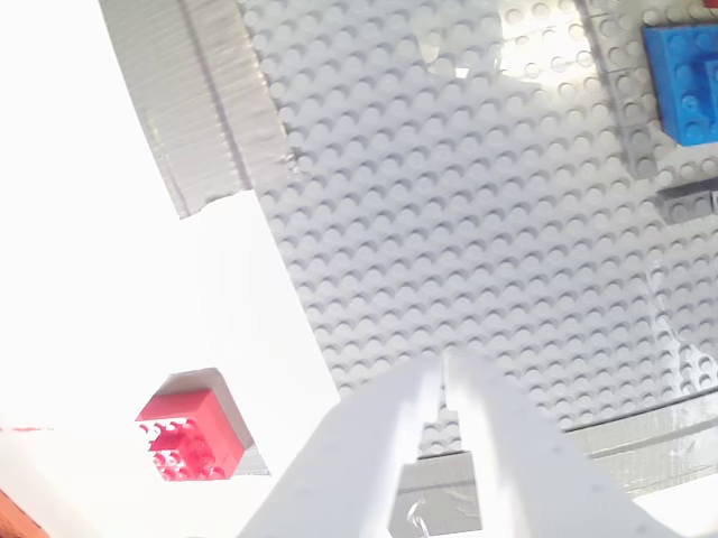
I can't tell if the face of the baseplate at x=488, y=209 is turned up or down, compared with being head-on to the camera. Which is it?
down
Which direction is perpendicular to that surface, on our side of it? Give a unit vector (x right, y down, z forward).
[-0.18, 0.41, -0.89]
